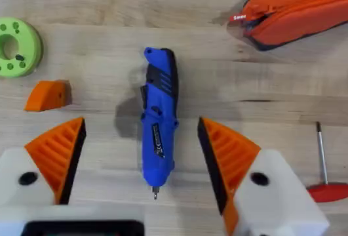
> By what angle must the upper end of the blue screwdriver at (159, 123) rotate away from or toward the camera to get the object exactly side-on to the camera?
Turn it away from the camera by 6 degrees.
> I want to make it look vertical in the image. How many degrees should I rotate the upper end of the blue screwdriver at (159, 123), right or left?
Turn it left by 3 degrees.
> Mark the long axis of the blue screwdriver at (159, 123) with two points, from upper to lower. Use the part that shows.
(163, 48) and (155, 199)
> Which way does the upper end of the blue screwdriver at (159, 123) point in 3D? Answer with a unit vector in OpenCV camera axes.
[0.06, -1.00, -0.07]
